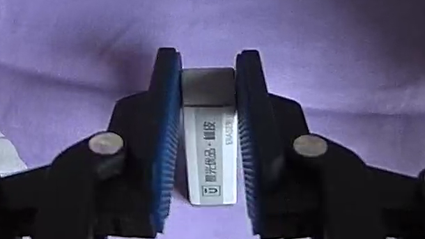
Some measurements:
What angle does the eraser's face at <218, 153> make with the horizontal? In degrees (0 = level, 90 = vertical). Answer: 42°
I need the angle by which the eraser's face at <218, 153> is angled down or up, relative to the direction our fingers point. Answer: Down by 6°
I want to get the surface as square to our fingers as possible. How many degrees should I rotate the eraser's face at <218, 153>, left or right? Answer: Turn it left by 5°
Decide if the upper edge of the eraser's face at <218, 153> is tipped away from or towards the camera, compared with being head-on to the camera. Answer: Towards the camera
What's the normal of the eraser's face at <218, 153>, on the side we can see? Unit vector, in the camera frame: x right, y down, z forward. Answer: (0.10, 0.68, -0.73)
